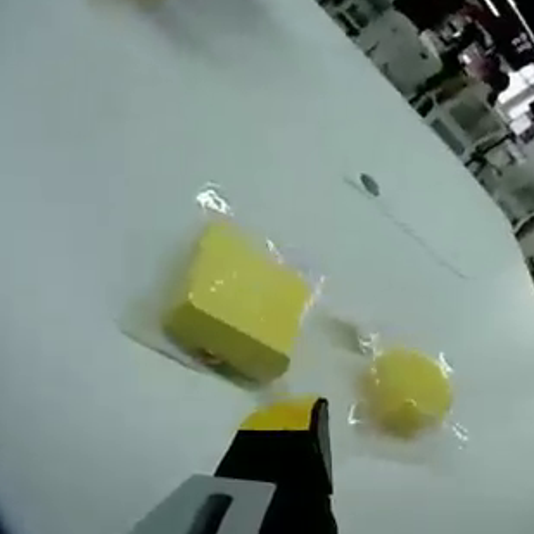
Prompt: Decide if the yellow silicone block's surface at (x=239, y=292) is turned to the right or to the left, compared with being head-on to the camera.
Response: Right

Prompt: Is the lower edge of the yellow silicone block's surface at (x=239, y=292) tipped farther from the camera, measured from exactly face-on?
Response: No

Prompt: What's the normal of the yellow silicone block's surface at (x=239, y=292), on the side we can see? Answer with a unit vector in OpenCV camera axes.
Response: (0.55, -0.51, -0.67)

